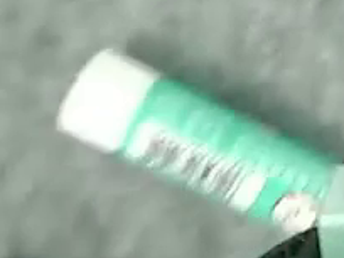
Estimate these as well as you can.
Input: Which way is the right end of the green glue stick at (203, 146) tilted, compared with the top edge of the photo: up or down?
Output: down
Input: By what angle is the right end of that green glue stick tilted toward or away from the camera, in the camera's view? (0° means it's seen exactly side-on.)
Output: 1° toward
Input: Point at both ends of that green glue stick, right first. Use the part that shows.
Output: (322, 203) and (71, 83)
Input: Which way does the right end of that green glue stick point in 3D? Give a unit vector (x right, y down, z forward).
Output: [0.89, 0.45, -0.06]
